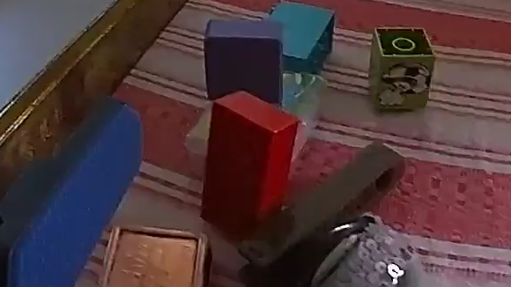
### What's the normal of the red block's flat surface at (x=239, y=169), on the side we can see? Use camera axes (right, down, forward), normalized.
(-0.56, 0.32, -0.77)

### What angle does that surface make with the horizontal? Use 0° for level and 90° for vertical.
72°.

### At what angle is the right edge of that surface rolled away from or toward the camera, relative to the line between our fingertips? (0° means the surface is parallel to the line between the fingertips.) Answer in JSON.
{"direction": "toward", "degrees": 23}

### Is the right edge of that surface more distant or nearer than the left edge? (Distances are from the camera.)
Nearer.

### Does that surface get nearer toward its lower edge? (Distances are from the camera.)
No.

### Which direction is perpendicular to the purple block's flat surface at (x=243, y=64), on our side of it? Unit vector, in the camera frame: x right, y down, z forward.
(-0.08, 0.65, -0.76)

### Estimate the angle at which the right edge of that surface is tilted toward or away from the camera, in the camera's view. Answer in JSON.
{"direction": "toward", "degrees": 7}

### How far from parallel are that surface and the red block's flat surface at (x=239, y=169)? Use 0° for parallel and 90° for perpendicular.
34°.

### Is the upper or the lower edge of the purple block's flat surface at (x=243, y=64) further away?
The lower edge.

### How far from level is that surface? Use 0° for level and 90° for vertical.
87°.

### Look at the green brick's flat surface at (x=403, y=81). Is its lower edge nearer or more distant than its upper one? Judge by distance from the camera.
More distant.

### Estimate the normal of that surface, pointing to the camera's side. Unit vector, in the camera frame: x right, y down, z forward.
(-0.08, 0.68, -0.73)

